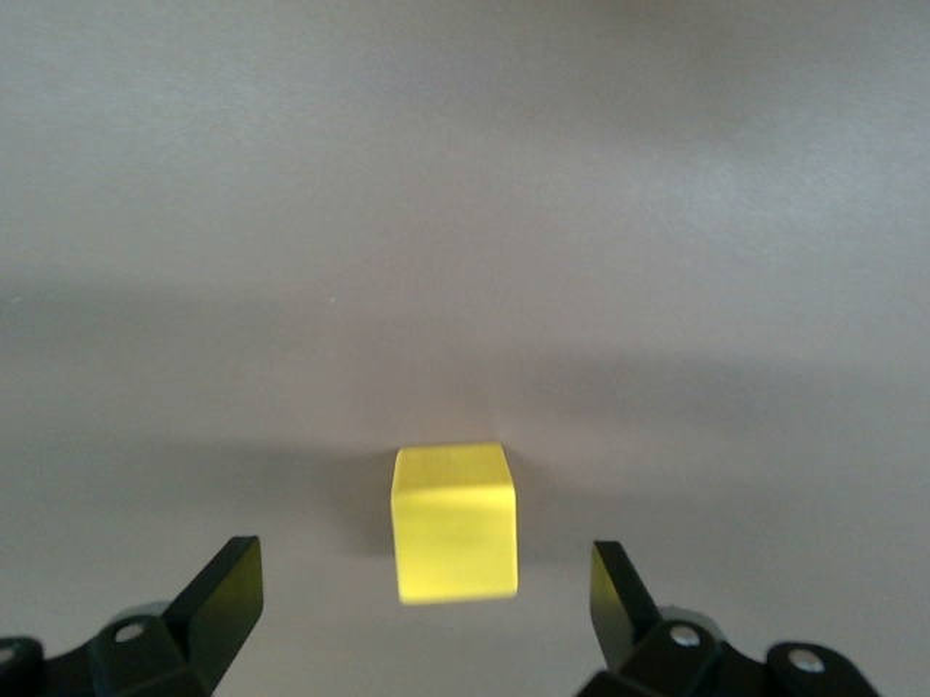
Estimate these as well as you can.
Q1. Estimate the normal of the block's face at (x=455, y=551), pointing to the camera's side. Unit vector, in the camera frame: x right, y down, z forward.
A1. [0.08, 0.19, -0.98]

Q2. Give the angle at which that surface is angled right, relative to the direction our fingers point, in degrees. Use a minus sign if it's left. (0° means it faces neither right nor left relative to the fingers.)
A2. 5

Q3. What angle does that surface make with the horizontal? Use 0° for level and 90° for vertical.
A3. 2°

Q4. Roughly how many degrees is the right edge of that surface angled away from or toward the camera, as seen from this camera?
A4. Away from the camera by 5°

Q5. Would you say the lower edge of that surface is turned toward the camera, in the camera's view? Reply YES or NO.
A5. NO

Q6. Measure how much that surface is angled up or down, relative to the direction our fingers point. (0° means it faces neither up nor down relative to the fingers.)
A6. Down by 5°

